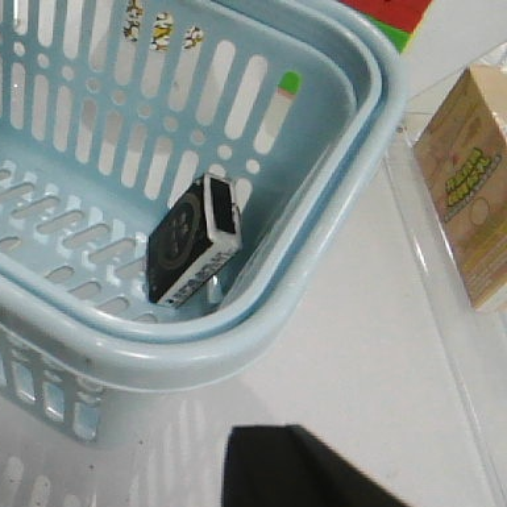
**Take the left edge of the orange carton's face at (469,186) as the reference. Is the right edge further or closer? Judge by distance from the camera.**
Closer.

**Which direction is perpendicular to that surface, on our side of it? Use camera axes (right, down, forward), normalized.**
[-0.95, -0.05, -0.32]

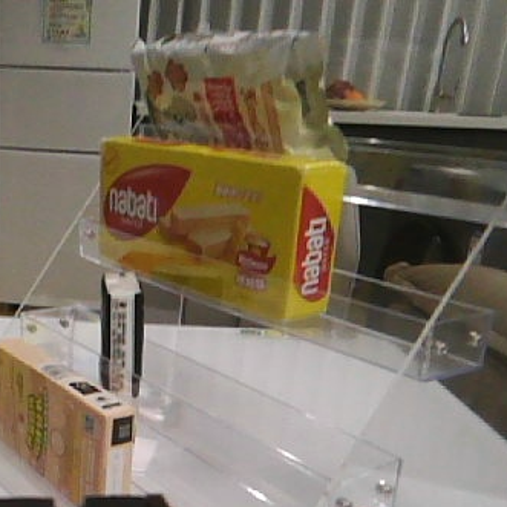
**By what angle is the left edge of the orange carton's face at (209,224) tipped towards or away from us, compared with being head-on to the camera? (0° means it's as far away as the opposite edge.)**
46° away from us.

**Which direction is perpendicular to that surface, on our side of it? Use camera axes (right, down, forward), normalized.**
[-0.68, 0.10, -0.73]

